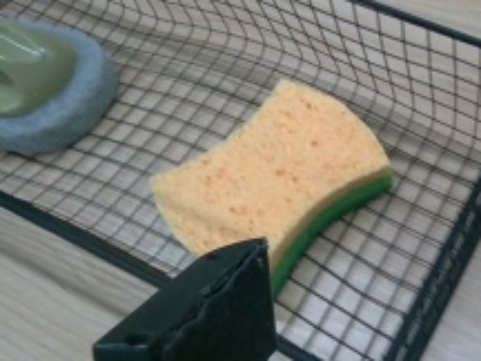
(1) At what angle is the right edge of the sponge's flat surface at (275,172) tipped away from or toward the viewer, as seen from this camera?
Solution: 19° toward the viewer
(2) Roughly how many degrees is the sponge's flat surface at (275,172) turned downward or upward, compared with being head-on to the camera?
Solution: 33° upward
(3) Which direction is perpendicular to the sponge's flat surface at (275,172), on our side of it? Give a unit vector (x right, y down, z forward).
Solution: x=-0.32, y=-0.51, z=-0.79
